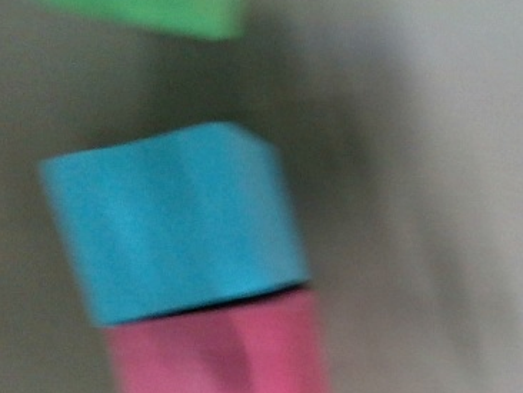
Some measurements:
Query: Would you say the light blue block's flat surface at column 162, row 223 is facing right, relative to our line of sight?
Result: no
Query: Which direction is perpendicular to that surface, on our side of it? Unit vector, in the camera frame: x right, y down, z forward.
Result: x=-0.31, y=-0.09, z=-0.95
